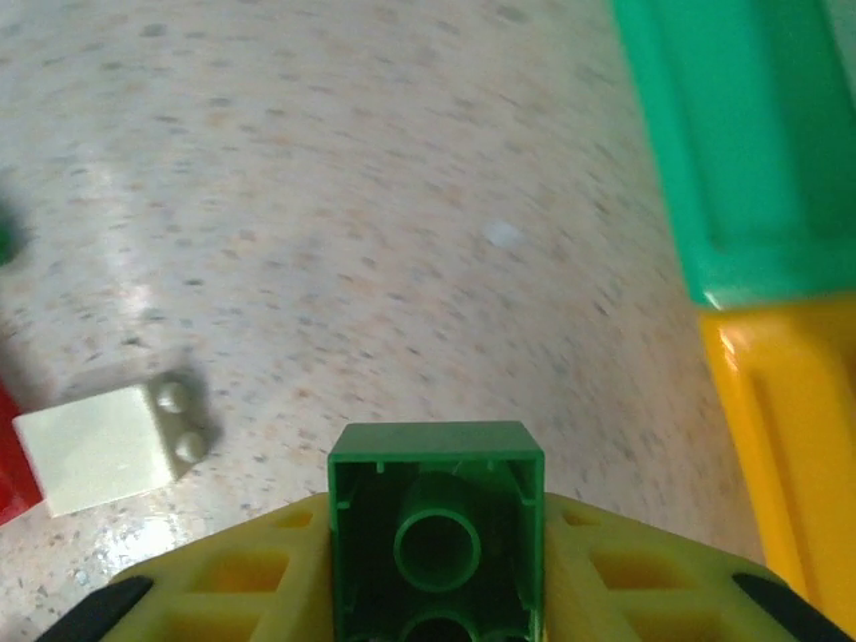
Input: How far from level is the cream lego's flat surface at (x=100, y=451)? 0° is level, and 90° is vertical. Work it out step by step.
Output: Normal (right, down, forward): x=0.02, y=0.11, z=-0.99
Up: x=0.03, y=0.11, z=-0.99
Result: 1 degree.
